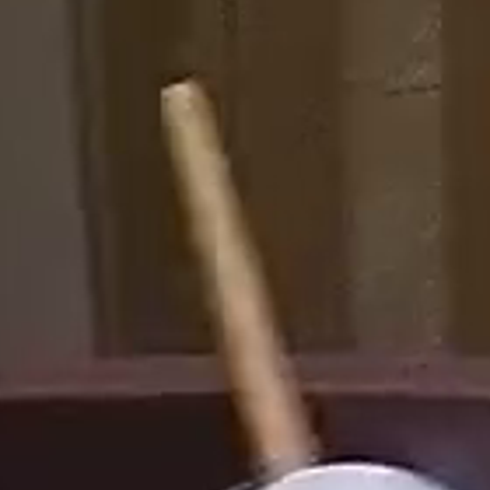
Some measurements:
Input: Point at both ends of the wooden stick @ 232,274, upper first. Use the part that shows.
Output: 176,77 and 290,472
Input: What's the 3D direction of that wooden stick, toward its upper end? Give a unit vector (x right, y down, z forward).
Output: x=-0.24, y=-0.75, z=0.61
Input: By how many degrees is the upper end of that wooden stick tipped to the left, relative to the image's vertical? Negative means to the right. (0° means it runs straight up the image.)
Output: 16
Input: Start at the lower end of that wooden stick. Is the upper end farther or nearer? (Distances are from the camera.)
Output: Farther.
